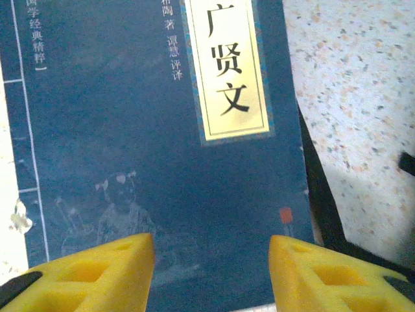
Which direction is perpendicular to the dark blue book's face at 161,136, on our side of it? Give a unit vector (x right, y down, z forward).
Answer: [0.08, -0.03, -1.00]
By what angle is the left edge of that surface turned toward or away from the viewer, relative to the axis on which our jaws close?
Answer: toward the viewer by 6°
